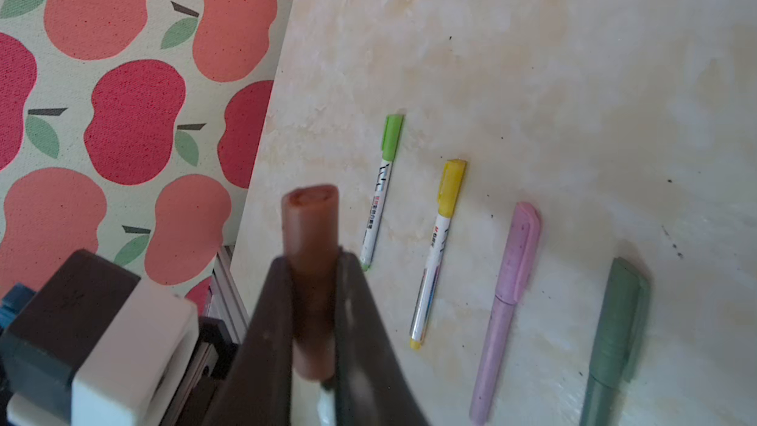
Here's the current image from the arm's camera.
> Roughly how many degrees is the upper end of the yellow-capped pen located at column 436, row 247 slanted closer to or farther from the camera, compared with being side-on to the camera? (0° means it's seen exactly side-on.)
23 degrees closer.
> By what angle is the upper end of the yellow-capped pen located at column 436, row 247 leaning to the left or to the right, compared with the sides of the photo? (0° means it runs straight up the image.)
12 degrees right.
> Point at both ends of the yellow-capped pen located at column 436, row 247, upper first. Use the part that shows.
column 456, row 157 and column 414, row 349
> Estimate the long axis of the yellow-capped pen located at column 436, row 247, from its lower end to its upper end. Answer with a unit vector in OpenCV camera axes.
x=0.24, y=-0.90, z=-0.35
